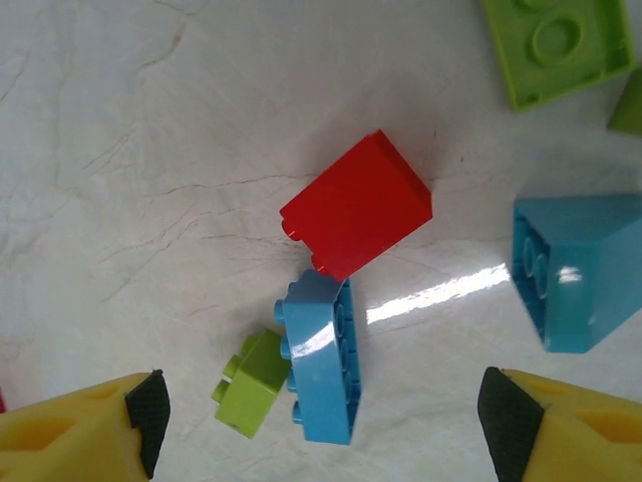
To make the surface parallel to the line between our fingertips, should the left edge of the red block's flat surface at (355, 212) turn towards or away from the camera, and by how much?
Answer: Turn it 14 degrees towards the camera.
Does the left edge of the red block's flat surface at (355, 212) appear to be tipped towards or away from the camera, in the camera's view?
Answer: Away from the camera.
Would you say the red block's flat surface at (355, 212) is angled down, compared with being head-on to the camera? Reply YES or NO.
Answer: YES
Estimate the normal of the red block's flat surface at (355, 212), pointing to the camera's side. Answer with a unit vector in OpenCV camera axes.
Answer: (-0.25, 0.30, -0.92)
